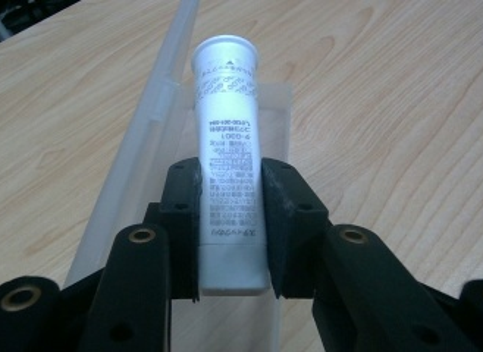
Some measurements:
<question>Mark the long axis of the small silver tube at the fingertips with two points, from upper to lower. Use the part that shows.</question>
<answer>222,35 and 237,294</answer>
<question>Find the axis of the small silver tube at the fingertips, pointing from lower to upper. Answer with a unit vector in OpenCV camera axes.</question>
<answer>x=-0.06, y=-0.94, z=0.34</answer>
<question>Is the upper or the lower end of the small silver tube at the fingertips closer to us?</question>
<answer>Lower.</answer>
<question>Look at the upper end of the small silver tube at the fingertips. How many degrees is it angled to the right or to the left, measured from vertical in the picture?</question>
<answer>Left by 3°.</answer>
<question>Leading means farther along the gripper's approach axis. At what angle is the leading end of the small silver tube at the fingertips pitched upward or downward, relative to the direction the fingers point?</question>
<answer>Up by 52°.</answer>
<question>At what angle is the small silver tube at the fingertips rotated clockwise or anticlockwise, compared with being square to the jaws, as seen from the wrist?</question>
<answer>Anticlockwise by 1°.</answer>
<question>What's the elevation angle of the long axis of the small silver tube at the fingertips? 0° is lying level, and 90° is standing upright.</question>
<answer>14°.</answer>
